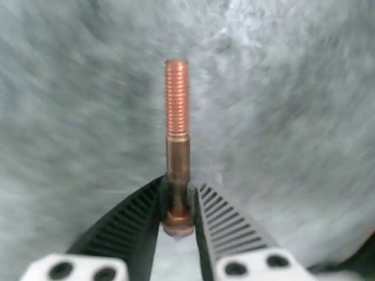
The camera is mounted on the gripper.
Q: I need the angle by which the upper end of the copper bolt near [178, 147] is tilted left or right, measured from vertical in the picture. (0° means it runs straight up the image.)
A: 0°
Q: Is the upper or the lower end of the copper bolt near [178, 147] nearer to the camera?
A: upper
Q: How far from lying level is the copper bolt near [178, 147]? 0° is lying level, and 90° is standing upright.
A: 10°
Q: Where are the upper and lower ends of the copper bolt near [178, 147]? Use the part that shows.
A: [177, 59] and [178, 236]
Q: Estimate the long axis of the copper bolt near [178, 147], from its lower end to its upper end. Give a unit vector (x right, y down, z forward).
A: x=0.01, y=-0.96, z=-0.29
